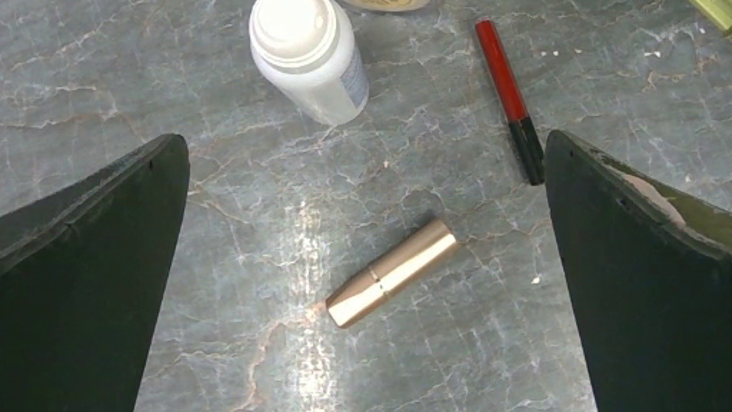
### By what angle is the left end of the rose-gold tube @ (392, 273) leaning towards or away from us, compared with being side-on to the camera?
Away from us by 6°.

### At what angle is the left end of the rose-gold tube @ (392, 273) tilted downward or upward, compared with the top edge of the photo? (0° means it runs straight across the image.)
Downward by 36°.

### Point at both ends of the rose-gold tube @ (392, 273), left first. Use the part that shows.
(332, 317) and (450, 231)

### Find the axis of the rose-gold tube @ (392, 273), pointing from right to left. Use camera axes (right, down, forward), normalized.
x=-0.82, y=0.57, z=0.07

